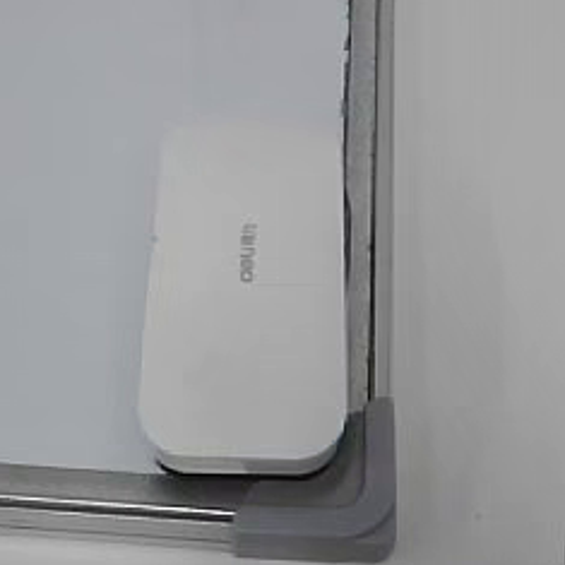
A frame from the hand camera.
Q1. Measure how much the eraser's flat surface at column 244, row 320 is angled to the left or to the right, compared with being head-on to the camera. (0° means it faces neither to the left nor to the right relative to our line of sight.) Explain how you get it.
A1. Normal (right, down, forward): [0.02, -0.62, -0.79]
Result: 0°

